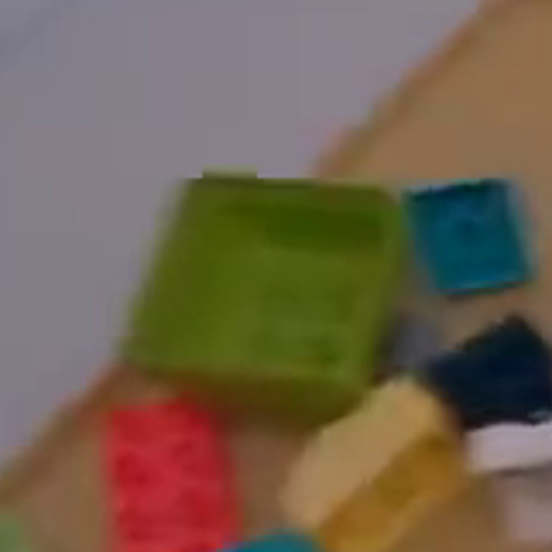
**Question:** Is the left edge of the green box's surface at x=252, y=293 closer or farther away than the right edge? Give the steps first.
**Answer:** Normal (right, down, forward): (-0.21, -0.45, -0.87)
Result: Farther away.

